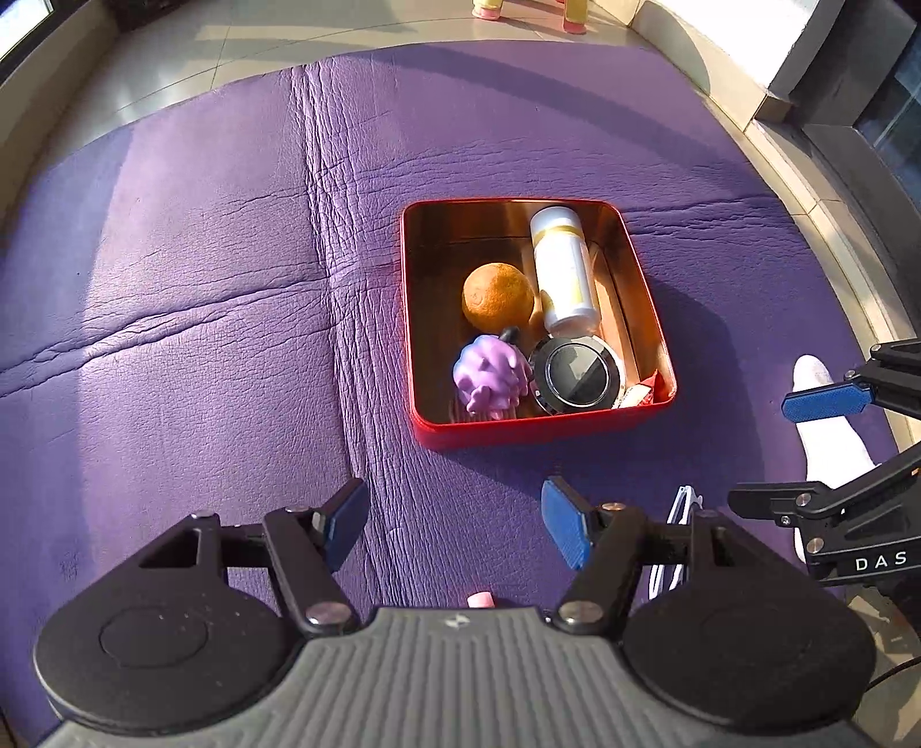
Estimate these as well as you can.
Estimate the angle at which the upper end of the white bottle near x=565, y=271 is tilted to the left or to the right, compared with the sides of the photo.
to the left by 10 deg
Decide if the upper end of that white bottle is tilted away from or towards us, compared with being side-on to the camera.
away from us
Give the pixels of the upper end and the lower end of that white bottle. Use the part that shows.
x=552, y=206 and x=575, y=337
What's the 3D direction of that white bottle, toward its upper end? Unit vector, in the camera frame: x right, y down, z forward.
(-0.02, -0.93, 0.37)
